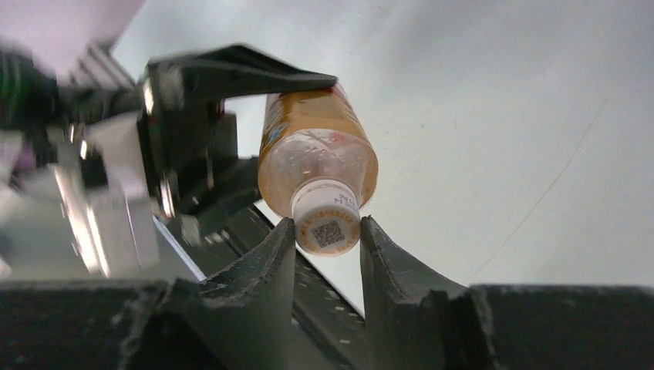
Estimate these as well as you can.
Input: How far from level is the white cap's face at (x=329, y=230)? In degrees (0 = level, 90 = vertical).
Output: 34°
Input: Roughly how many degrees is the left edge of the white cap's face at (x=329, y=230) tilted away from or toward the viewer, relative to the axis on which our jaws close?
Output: 4° toward
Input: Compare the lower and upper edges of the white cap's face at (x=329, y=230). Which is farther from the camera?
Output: Lower
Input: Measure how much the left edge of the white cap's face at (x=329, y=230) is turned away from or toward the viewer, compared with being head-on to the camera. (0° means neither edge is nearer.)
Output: 4° toward
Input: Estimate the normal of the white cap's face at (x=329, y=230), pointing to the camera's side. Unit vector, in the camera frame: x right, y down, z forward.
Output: x=0.05, y=0.32, z=-0.94
